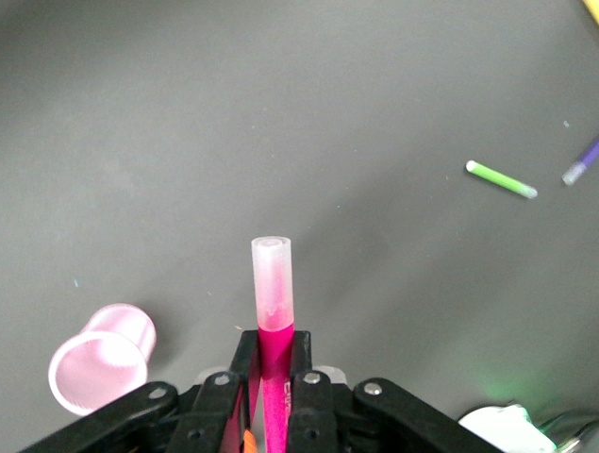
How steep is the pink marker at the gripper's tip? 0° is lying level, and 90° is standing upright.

0 deg

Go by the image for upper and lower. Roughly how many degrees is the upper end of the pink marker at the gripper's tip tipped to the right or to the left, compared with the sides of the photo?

to the left by 2 deg

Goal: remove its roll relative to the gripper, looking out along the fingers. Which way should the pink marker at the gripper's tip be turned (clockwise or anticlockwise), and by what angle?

0 deg

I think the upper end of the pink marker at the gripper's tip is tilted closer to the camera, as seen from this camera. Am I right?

yes

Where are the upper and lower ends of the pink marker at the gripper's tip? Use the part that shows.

(271, 237) and (278, 452)

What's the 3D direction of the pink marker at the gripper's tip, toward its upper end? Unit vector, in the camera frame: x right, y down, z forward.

x=-0.02, y=-0.99, z=-0.13

